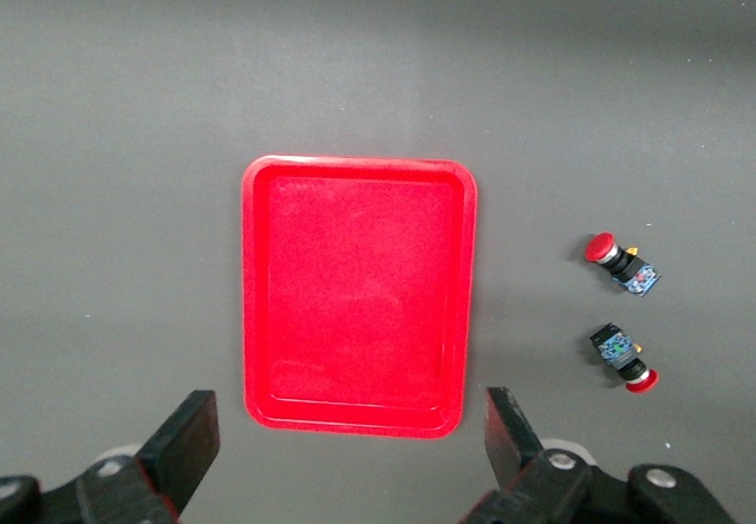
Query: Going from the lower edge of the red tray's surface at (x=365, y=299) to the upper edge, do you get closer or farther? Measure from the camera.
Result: closer
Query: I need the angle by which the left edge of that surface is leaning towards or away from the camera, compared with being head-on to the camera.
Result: 6 degrees away
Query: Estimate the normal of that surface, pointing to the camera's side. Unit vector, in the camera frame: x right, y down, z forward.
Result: [-0.07, 0.18, -0.98]
